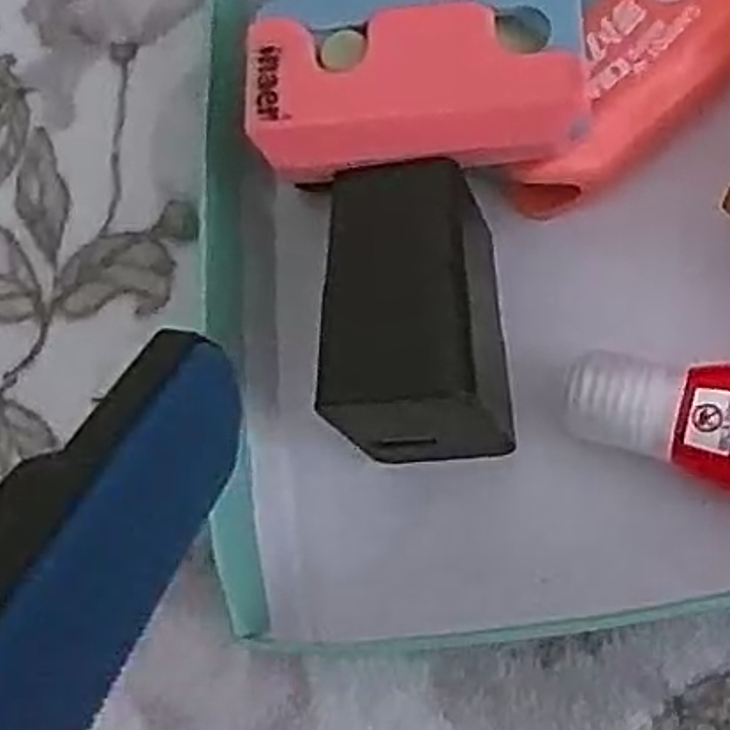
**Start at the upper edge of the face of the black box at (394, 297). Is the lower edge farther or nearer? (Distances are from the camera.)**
nearer

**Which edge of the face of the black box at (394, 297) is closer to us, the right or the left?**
right

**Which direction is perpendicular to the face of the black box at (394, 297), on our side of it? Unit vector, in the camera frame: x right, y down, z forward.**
(-0.32, -0.34, -0.88)

